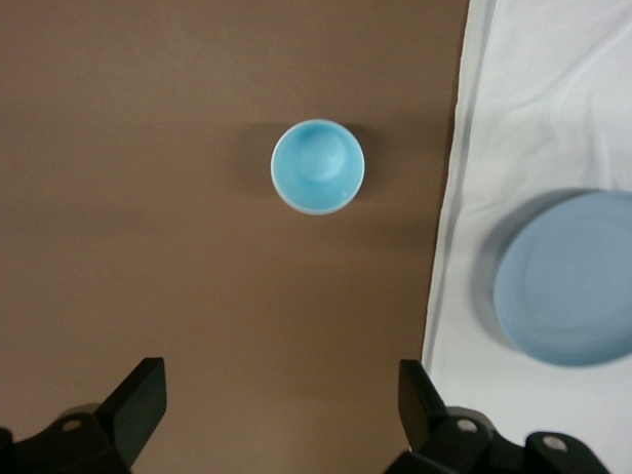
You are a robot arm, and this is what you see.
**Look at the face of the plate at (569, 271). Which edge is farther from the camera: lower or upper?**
Lower

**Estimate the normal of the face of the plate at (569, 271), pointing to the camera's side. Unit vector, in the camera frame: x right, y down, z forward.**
(-0.01, 0.30, -0.95)

